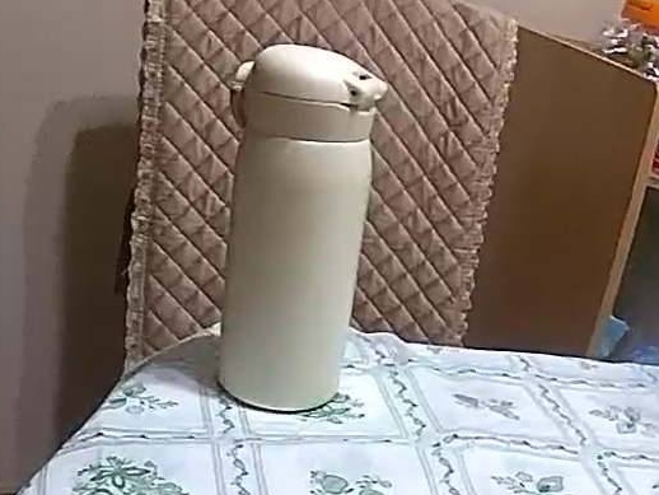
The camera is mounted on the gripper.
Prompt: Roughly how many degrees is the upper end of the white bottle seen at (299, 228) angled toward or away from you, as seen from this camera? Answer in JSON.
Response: {"direction": "toward", "degrees": 19}

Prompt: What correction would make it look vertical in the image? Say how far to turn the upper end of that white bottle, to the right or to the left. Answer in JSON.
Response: {"turn": "left", "degrees": 8}

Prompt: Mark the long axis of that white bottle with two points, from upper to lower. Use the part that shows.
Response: (323, 48) and (274, 410)

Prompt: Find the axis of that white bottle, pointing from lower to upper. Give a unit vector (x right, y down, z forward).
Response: x=0.14, y=-0.93, z=-0.33

